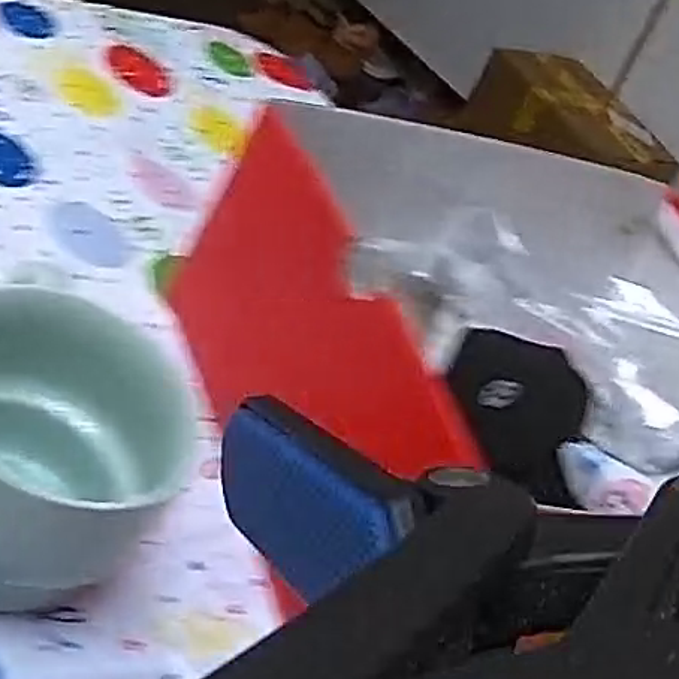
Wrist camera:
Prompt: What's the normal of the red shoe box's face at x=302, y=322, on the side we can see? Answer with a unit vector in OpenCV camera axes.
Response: x=-0.80, y=-0.09, z=-0.60

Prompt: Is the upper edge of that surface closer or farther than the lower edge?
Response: Farther

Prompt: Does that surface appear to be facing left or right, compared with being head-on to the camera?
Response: Left

